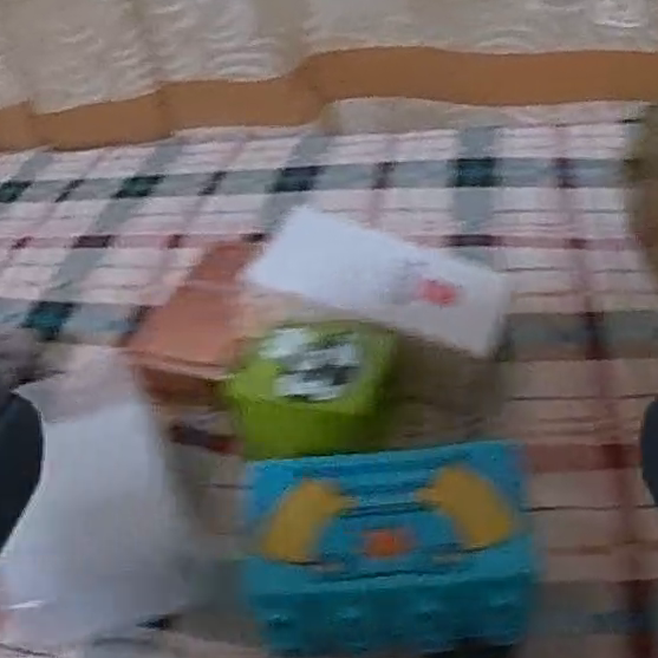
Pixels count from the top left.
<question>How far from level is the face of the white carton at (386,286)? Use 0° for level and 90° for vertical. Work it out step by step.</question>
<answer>Normal (right, down, forward): [0.10, -0.68, -0.73]
Up: [-0.13, -0.75, -0.65]
Result: 14 degrees</answer>
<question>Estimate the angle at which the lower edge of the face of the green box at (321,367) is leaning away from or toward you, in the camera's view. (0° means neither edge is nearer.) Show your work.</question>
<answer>Normal (right, down, forward): [-0.13, -0.73, -0.67]
Result: 44 degrees toward me</answer>
